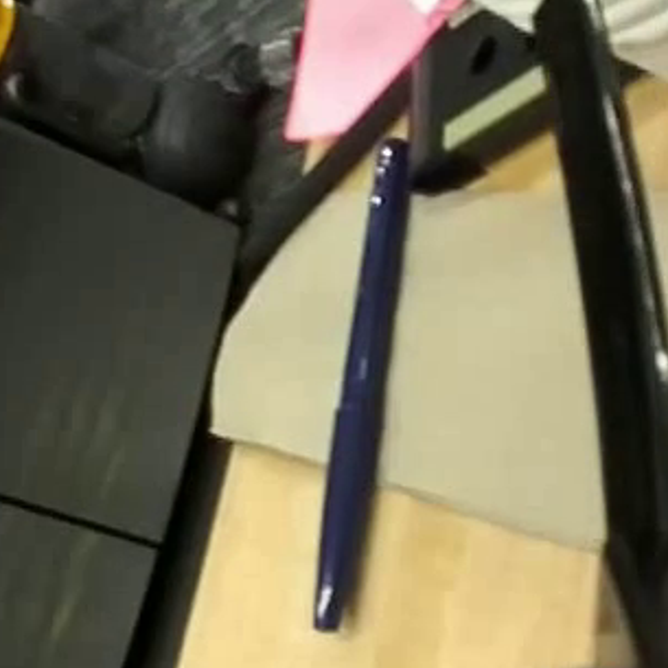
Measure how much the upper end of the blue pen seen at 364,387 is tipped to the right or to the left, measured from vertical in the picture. Right by 8 degrees.
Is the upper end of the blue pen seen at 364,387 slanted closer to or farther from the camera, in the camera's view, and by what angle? Farther by 21 degrees.
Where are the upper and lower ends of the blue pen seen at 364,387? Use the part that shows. 399,139 and 329,632
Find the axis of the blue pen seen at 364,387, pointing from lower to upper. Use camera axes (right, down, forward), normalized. x=0.14, y=-0.91, z=0.38
